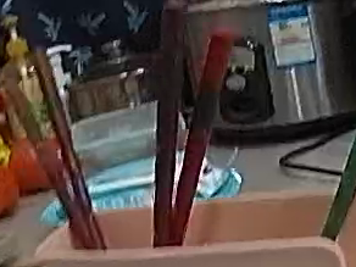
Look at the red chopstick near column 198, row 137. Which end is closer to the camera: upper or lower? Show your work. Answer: Ends: upper column 222, row 31; lower column 175, row 244
Axis, lower to upper (right, down, forward): [0.17, -0.90, -0.40]
Result: The upper end.
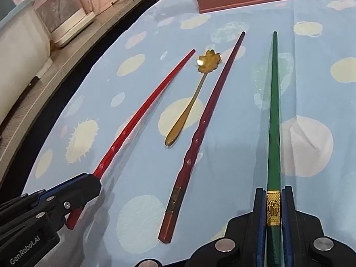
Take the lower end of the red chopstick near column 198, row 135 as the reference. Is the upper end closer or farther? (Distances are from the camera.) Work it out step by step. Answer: Ends: upper column 243, row 31; lower column 163, row 242
Axis, lower to upper (right, down, forward): [0.36, -0.79, 0.49]
Result: Farther.
